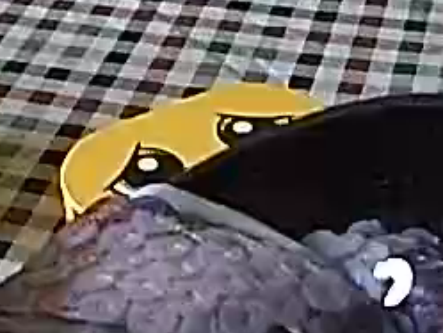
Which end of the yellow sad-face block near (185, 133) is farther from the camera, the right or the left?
right
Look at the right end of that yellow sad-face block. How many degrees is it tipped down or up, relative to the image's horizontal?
up by 21 degrees
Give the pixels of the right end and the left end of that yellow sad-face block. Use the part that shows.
(314, 83) and (55, 181)
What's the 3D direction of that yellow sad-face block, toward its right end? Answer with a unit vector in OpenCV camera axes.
[0.85, -0.35, 0.40]
